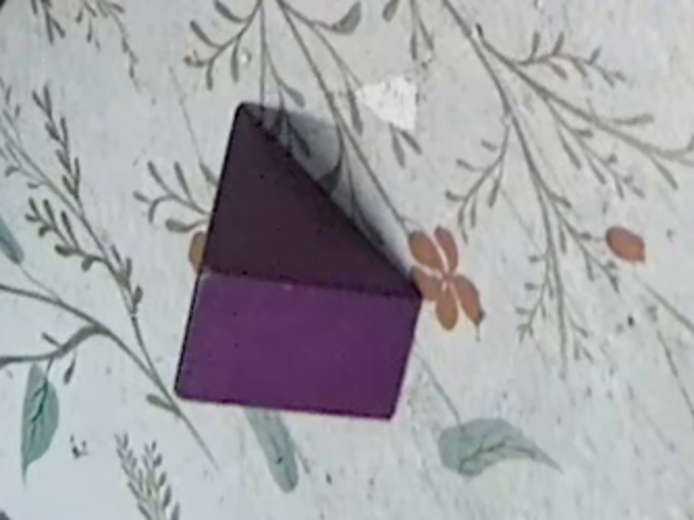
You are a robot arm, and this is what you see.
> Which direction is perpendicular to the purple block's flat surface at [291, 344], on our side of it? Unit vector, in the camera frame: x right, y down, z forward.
x=-0.01, y=0.70, z=-0.72
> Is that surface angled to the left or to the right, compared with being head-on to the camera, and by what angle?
to the left by 3°
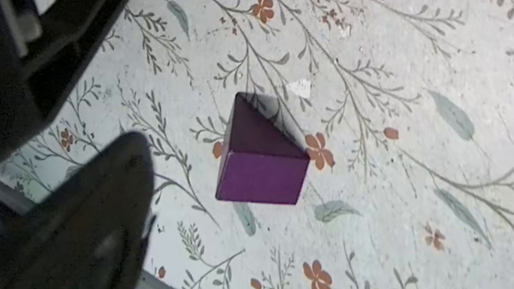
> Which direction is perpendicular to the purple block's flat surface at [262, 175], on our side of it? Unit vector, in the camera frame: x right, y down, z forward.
x=0.03, y=0.67, z=-0.74
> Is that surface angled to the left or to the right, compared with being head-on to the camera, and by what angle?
to the right by 4°
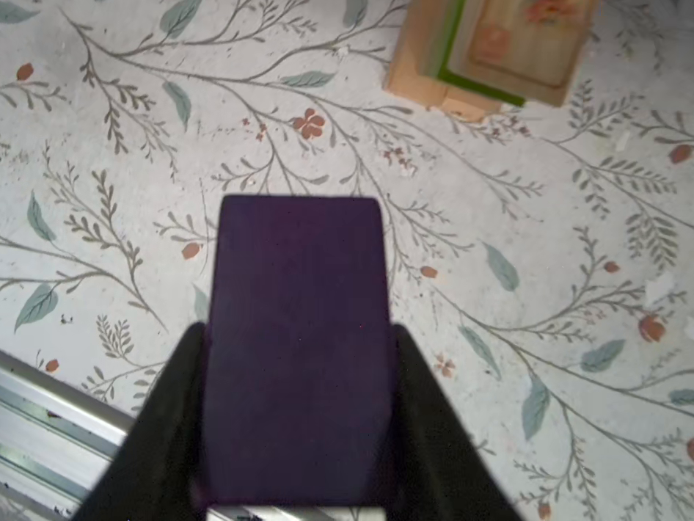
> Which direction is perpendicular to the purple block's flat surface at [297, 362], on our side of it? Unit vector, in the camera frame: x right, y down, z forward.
x=0.09, y=-0.21, z=-0.97
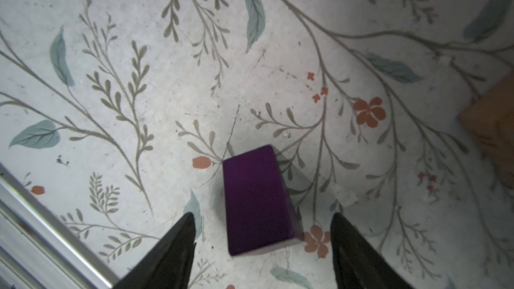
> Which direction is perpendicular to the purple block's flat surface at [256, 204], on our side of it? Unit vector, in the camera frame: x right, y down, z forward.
x=-0.33, y=-0.44, z=-0.84
